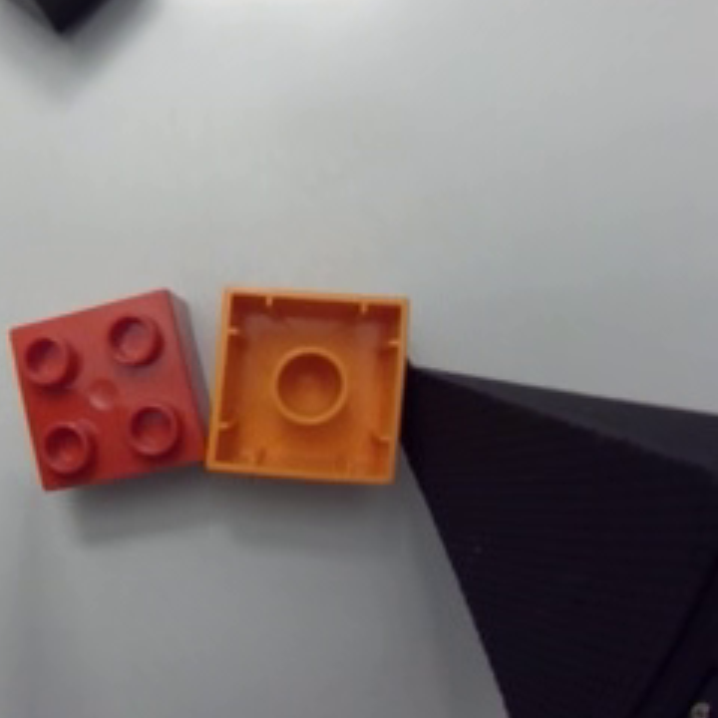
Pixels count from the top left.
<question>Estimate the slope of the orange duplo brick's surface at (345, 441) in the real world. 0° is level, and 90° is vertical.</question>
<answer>6°</answer>
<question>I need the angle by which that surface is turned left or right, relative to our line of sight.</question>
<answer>3° right</answer>
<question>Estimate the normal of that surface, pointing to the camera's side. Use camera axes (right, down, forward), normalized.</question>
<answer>[0.07, -0.12, -0.99]</answer>
